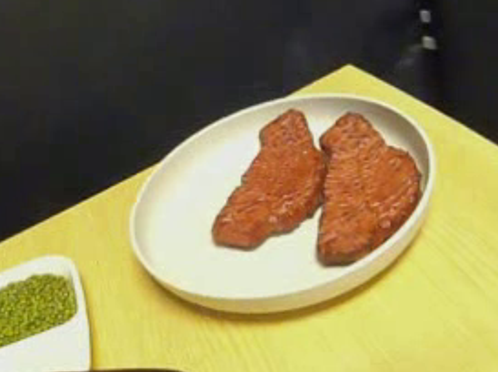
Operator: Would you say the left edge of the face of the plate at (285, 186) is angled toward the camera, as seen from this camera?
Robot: No.
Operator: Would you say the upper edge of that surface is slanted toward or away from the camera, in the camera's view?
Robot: Away.
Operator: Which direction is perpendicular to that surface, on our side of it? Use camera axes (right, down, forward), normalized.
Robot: (-0.42, -0.66, -0.63)
